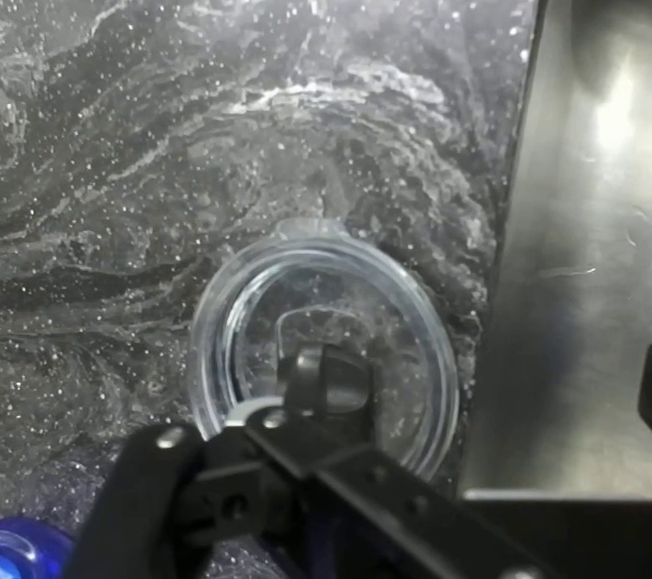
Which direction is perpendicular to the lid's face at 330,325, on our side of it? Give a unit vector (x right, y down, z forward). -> x=-0.46, y=0.12, z=-0.88
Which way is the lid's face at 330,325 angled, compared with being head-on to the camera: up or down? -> down
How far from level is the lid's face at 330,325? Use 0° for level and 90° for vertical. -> 0 degrees
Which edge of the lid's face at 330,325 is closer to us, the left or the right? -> right
